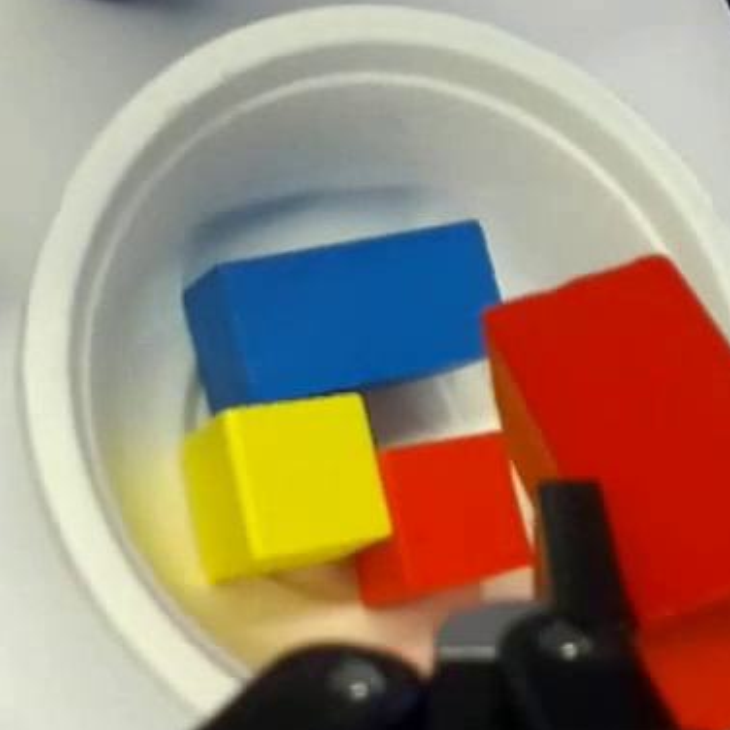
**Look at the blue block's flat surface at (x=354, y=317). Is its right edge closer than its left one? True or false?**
False.

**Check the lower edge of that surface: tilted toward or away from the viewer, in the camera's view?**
Toward.

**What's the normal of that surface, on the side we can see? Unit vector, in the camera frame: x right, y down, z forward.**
[0.32, -0.25, -0.92]

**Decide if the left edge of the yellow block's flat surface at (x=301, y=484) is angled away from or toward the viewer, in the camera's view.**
Toward.

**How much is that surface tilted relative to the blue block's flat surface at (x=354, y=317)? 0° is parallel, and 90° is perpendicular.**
2 degrees.

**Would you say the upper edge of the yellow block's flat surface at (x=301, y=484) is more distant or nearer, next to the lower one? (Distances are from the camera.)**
More distant.

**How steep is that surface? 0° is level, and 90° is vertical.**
2 degrees.

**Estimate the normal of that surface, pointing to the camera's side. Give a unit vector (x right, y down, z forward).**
[0.29, -0.27, -0.92]

